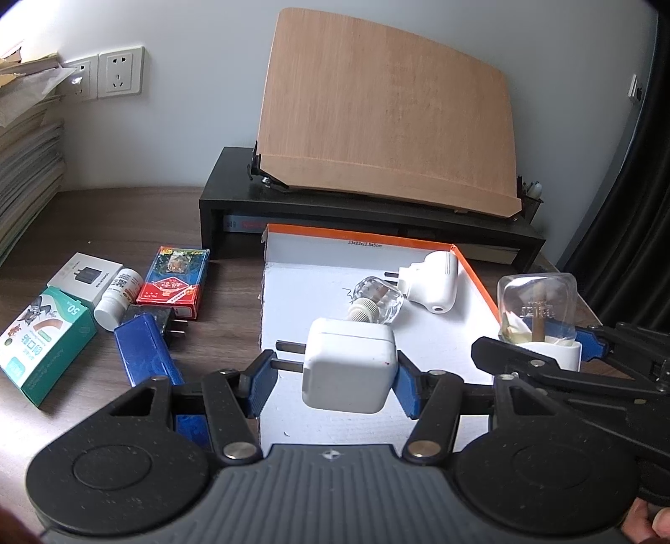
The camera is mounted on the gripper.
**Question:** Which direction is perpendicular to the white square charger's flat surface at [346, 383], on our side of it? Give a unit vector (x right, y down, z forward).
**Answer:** (-0.08, 0.41, -0.91)

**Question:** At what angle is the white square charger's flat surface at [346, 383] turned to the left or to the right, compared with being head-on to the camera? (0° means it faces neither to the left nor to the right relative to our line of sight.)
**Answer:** left by 4°

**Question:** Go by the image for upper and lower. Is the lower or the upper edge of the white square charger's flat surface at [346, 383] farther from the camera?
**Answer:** lower

